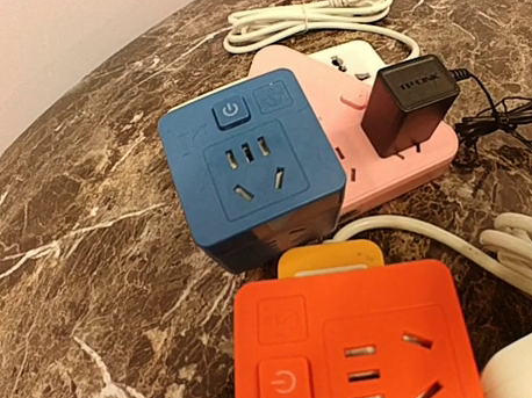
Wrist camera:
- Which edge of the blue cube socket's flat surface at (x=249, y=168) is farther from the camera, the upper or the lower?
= Upper.
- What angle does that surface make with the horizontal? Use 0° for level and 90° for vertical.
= 21 deg.
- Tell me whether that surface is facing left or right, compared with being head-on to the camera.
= Left.
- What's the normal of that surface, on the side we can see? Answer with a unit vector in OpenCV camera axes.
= [-0.11, -0.35, -0.93]
